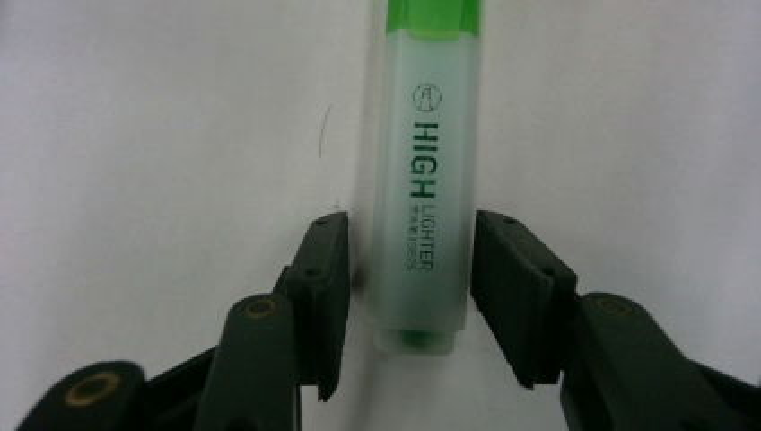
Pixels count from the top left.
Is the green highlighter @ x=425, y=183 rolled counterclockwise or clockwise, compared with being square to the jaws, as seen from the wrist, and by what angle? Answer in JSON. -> {"direction": "clockwise", "degrees": 4}
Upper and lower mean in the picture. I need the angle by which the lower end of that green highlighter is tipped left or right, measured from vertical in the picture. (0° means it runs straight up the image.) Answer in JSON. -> {"direction": "left", "degrees": 4}
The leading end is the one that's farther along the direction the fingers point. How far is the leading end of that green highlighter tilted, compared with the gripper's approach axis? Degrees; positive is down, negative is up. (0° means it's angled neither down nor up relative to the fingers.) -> -71
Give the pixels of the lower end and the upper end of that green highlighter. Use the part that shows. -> x=411, y=353 and x=439, y=0
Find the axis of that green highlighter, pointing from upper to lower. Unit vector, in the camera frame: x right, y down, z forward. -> [-0.08, 1.00, 0.00]
